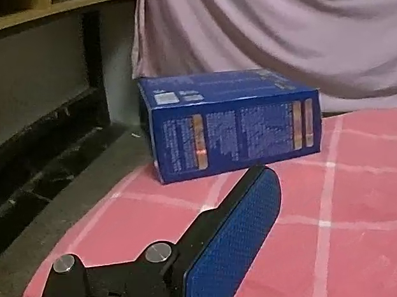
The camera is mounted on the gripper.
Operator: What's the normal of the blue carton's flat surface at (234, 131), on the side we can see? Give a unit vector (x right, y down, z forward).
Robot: x=0.23, y=0.30, z=-0.93
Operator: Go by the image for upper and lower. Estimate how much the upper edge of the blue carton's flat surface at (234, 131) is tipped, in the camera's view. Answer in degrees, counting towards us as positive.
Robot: 16
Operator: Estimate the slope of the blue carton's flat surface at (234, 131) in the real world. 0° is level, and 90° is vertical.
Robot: 84 degrees
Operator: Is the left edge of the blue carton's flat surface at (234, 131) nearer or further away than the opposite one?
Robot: nearer
